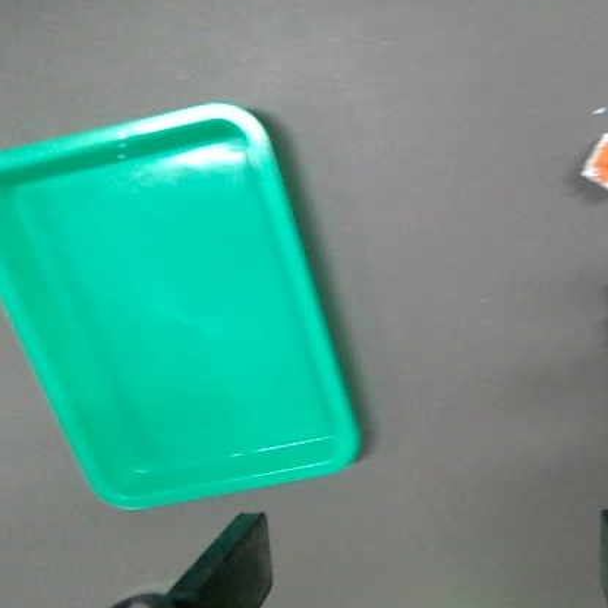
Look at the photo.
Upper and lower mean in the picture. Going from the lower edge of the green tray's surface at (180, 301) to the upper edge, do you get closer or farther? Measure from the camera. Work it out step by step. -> Normal (right, down, forward): x=-0.28, y=0.25, z=-0.93
Result: closer
